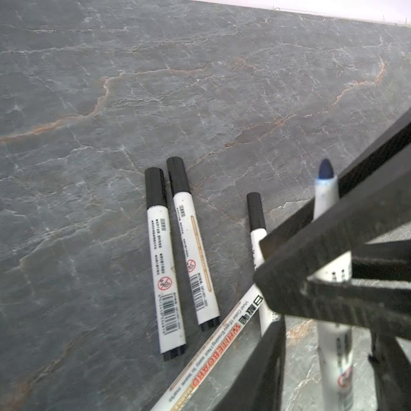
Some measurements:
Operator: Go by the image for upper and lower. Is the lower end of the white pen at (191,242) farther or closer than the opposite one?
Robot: closer
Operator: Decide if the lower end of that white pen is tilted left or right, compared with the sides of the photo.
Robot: right
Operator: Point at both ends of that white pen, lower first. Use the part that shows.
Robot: (209,328) and (174,156)
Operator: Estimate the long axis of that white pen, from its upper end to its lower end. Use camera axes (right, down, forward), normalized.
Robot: x=0.20, y=0.88, z=-0.44
